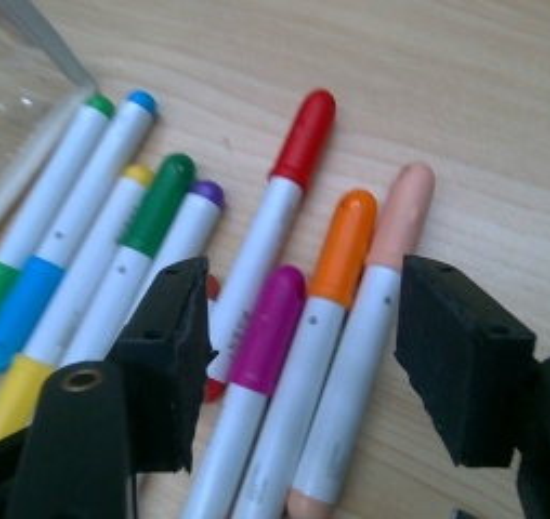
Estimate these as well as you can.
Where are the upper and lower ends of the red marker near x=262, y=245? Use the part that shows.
x=325, y=90 and x=199, y=398
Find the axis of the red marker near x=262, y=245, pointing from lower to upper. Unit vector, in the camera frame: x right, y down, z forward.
(0.36, -0.90, 0.26)
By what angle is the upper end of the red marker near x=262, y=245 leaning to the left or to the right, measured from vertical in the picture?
22 degrees right
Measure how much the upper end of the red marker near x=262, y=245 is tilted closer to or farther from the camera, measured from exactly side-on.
18 degrees farther
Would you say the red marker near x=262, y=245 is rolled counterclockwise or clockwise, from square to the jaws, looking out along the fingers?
CW
